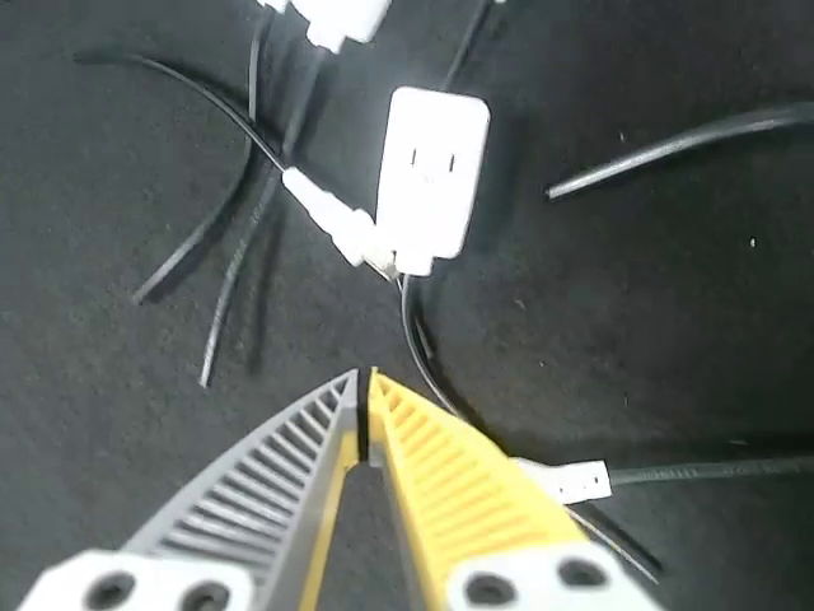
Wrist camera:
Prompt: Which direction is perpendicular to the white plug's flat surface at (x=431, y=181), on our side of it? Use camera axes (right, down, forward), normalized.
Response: x=-0.22, y=0.29, z=-0.93

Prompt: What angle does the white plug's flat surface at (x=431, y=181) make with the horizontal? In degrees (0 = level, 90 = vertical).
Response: 16 degrees.

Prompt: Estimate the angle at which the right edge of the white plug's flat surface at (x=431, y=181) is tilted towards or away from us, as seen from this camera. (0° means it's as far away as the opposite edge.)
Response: 10 degrees towards us.

